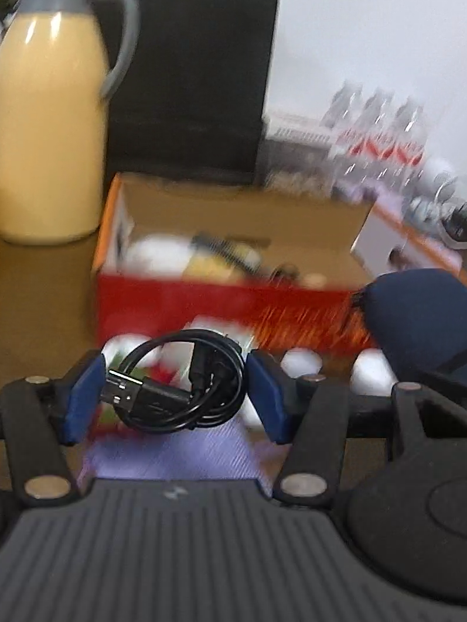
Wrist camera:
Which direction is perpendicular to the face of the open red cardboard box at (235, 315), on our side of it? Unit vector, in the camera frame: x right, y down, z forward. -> (0.17, 0.60, -0.78)
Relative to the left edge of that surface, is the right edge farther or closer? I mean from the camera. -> farther
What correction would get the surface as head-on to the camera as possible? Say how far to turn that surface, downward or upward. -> turn it 38° upward
